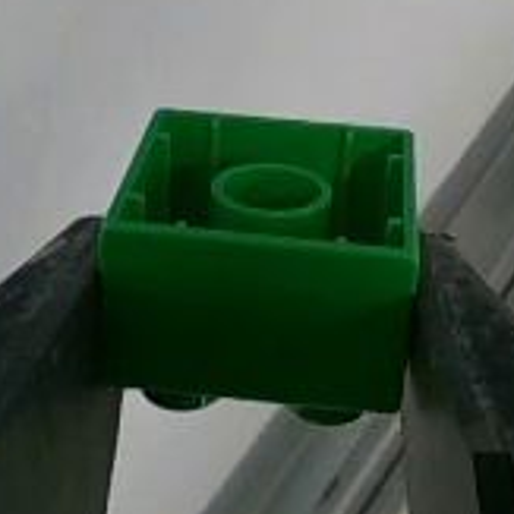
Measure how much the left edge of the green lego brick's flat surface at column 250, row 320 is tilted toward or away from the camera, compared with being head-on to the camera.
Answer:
5 degrees away
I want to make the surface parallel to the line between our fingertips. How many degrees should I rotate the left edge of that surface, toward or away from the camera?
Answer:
Turn it 1 degree toward the camera
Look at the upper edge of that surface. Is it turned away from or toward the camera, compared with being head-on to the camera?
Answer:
Toward
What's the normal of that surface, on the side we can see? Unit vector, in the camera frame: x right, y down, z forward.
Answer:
[-0.07, 0.51, -0.86]
